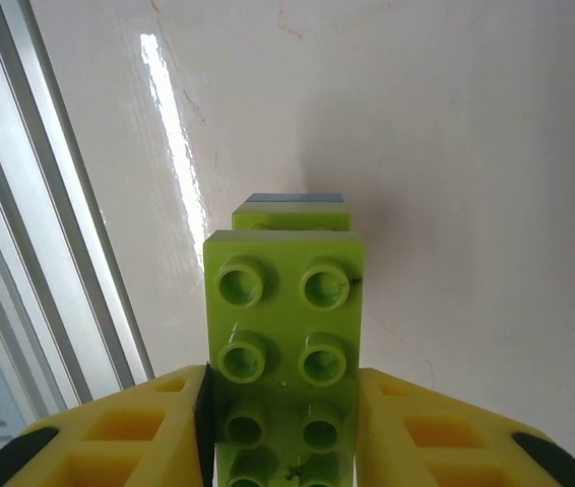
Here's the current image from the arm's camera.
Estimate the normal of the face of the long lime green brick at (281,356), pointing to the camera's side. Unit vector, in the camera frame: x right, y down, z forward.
(-0.04, 0.16, -0.99)
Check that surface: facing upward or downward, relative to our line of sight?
down
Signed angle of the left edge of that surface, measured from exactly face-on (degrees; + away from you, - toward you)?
4
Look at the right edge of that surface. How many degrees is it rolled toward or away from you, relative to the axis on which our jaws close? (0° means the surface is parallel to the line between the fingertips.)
toward by 3 degrees
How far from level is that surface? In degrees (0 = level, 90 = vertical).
8 degrees
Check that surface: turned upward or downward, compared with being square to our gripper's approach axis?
up
